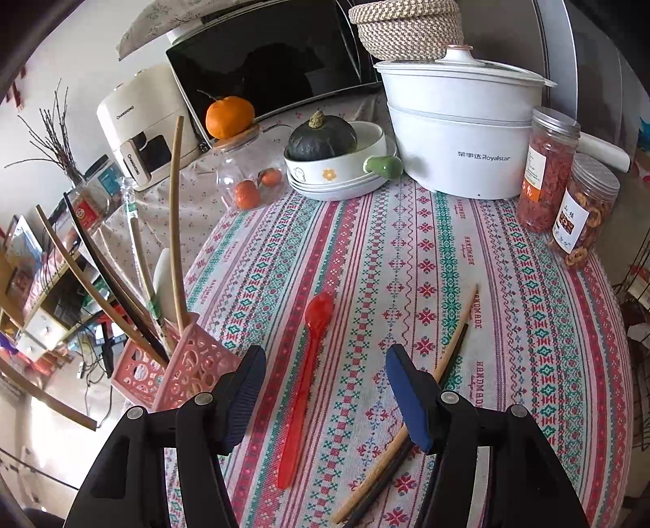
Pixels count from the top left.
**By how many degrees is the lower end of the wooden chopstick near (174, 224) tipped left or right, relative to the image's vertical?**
Right by 1 degree.

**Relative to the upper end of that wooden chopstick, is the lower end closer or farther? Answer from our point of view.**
Farther.

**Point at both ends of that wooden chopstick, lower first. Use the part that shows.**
(186, 333) and (181, 115)

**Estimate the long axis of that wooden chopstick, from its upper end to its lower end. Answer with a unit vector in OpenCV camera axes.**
x=-0.10, y=0.95, z=0.29

